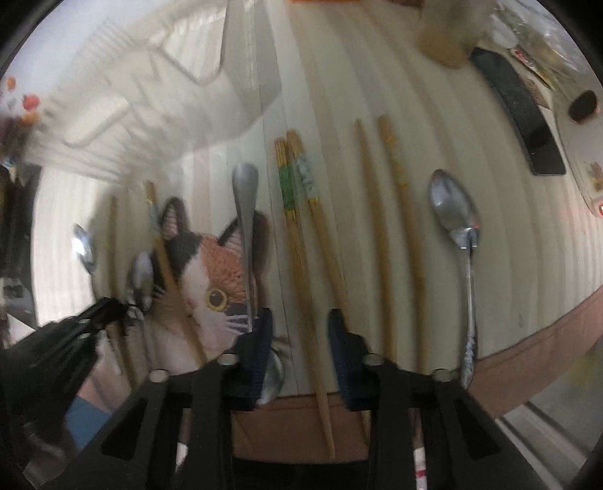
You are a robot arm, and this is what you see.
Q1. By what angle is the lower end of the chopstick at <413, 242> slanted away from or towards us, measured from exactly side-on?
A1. 3° towards

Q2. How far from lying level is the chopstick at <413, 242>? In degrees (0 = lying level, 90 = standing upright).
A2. 0°

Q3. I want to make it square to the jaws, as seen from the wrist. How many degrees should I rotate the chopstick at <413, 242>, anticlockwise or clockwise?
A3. turn it 8° clockwise

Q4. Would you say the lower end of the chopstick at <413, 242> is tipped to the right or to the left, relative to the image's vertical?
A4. right

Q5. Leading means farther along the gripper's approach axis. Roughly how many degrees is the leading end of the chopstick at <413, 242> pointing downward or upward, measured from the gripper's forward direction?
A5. 72° up

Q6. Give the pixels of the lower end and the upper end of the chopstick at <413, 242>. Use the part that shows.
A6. <421, 373> and <381, 115>

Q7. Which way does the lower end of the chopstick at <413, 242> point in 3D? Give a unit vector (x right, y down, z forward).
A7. [0.13, 0.99, -0.10]

